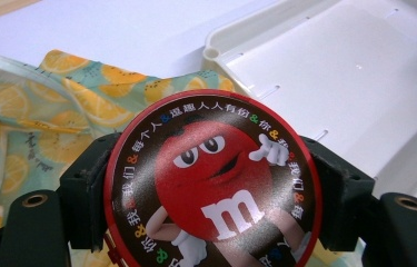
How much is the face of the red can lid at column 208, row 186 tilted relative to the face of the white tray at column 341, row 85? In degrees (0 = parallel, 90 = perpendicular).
10 degrees.
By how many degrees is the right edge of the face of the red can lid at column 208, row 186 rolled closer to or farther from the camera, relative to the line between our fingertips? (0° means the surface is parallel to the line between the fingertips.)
3 degrees farther.
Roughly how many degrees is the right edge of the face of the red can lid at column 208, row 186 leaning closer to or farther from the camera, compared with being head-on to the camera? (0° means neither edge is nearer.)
10 degrees farther.
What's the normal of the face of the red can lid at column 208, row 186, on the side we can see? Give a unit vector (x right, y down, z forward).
[0.17, -0.29, -0.94]
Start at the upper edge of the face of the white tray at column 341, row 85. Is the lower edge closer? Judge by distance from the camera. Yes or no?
Yes.
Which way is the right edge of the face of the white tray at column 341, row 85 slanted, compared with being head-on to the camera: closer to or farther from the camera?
Farther.
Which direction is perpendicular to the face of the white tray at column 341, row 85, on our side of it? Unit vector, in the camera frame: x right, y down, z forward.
[0.15, -0.45, -0.88]
